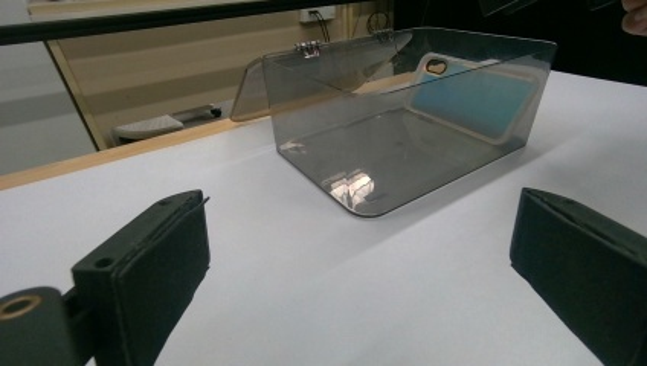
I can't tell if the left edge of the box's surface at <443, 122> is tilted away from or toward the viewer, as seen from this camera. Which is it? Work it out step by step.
Normal (right, down, forward): [0.53, 0.46, -0.72]
Result: Toward the viewer

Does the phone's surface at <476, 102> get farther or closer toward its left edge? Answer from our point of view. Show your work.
Normal (right, down, forward): [0.54, 0.45, -0.71]
Result: Closer

